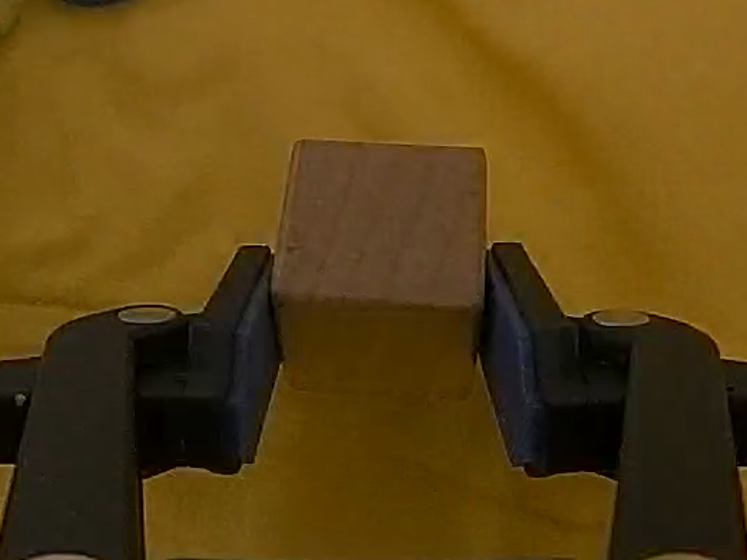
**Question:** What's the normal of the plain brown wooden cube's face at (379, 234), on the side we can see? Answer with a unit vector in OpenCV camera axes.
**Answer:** (-0.05, -0.61, -0.79)

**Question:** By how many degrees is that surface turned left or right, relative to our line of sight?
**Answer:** left by 3 deg

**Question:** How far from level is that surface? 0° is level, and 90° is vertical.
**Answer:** 21 deg

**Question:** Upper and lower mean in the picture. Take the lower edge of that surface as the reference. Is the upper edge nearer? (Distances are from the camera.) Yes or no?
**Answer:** no

